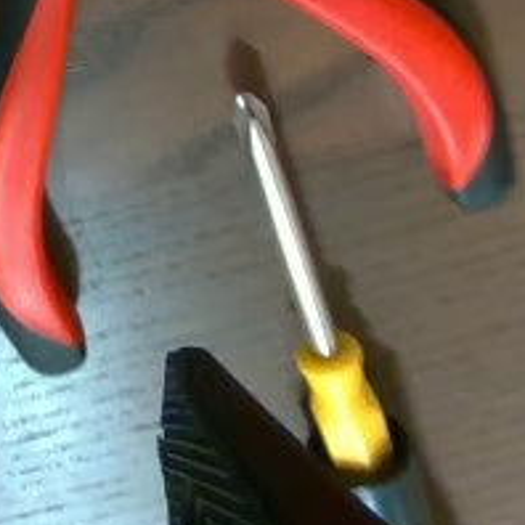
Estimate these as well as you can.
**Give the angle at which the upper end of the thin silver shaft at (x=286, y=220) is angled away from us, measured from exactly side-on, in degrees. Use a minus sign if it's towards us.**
-28

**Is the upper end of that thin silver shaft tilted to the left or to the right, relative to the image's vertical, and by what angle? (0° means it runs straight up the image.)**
18° left.

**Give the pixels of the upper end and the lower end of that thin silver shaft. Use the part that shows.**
(x=244, y=92) and (x=329, y=356)

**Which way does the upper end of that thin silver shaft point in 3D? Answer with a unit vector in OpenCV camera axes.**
[-0.26, -0.83, -0.49]

